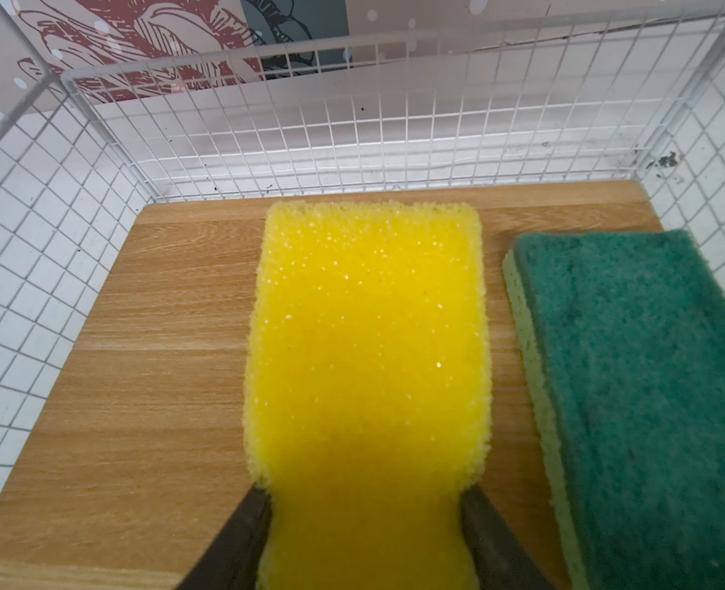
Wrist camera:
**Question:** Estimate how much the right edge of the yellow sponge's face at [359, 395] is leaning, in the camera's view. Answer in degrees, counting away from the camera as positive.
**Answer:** -4

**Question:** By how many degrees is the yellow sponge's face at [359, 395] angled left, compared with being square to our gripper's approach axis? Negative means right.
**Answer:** 6

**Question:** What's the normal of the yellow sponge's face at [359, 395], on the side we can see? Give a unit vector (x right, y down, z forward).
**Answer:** [-0.07, -0.30, -0.95]

